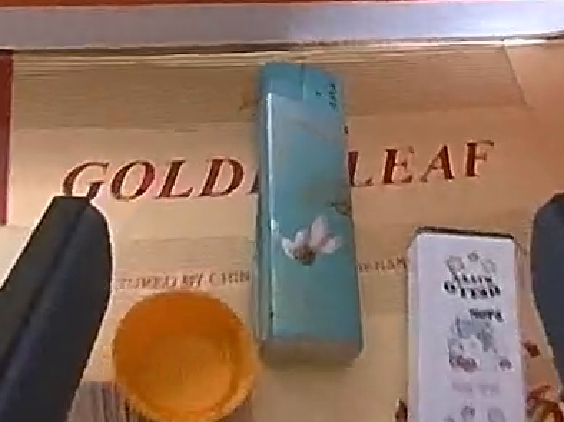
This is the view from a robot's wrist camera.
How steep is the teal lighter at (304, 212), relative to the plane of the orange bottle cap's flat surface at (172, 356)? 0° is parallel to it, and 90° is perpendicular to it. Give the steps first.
Ends: upper (300, 61); lower (309, 363)
Axis, lower to upper (right, down, forward): x=-0.01, y=-0.84, z=0.54
Other normal: x=0.26, y=-0.18, z=-0.95
Result: 21 degrees
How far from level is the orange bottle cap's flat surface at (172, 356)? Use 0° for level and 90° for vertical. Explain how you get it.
Normal (right, down, forward): x=0.26, y=-0.18, z=-0.95
Up: x=0.13, y=-0.51, z=-0.85
Result: 21 degrees
